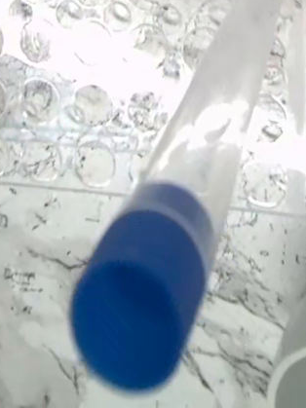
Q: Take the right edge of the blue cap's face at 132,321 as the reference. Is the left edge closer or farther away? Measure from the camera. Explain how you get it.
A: Normal (right, down, forward): x=-0.25, y=0.32, z=-0.91
Result: farther away
